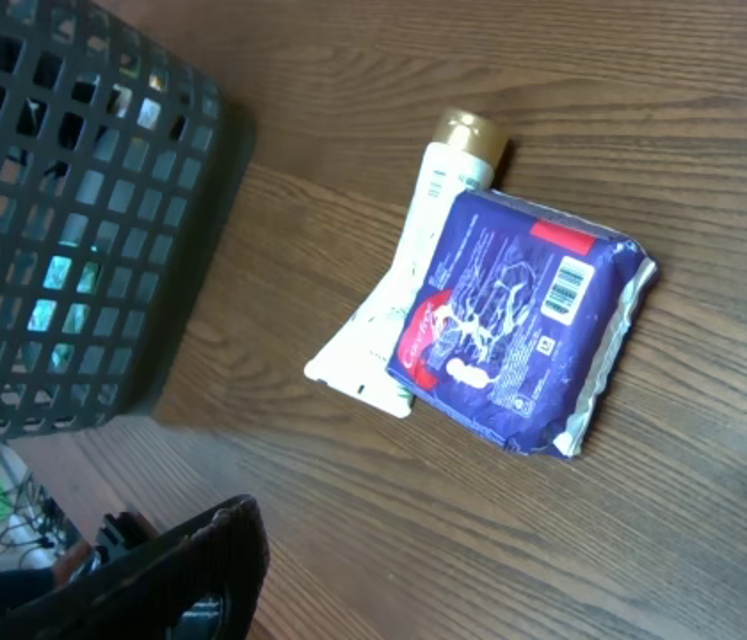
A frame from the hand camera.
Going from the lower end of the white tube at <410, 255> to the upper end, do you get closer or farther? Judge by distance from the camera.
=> Closer
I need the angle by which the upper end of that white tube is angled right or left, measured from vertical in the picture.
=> Right by 26°
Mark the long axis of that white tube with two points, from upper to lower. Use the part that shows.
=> <477, 116> and <343, 395>
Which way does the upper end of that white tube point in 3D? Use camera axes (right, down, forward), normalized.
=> x=0.40, y=-0.88, z=-0.26
